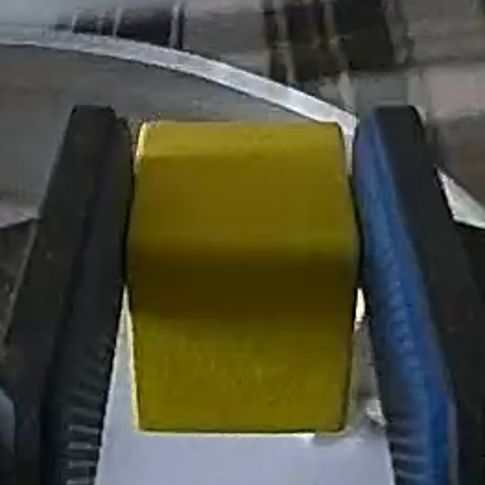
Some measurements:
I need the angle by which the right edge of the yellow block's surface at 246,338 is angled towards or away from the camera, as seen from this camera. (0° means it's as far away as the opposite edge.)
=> Away from the camera by 1°
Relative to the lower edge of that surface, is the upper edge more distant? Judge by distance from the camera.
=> No
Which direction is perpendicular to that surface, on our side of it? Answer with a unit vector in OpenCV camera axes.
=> x=0.01, y=0.64, z=-0.77
